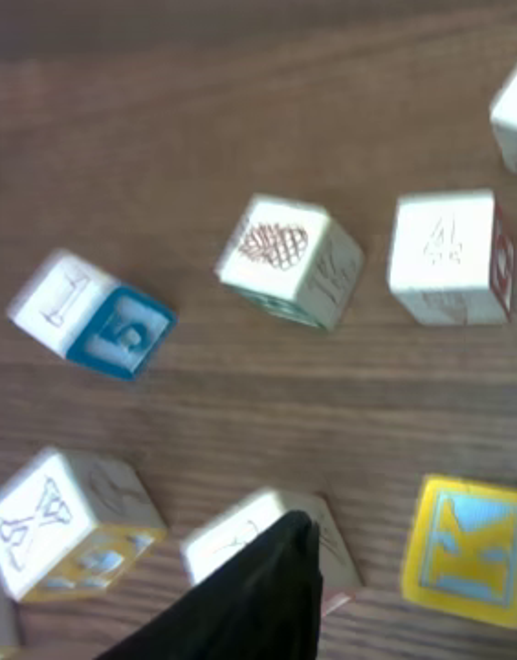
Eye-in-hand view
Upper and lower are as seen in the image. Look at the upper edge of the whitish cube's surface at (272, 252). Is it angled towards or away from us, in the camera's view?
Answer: away from us
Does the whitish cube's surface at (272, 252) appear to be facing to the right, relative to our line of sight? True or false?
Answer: false
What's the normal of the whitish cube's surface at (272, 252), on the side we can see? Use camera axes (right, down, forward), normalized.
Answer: [-0.54, -0.36, -0.76]
